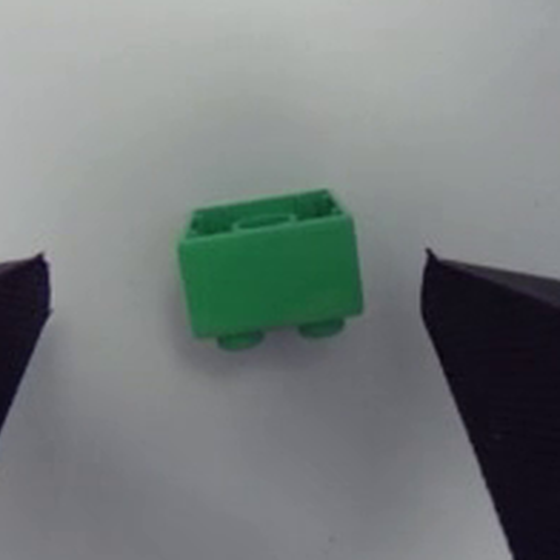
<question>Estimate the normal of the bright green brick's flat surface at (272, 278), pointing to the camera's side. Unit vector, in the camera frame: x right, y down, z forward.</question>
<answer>(0.02, 0.34, -0.94)</answer>
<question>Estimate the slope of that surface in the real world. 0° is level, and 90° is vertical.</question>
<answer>3 deg.</answer>
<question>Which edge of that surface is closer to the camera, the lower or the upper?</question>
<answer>The upper edge.</answer>
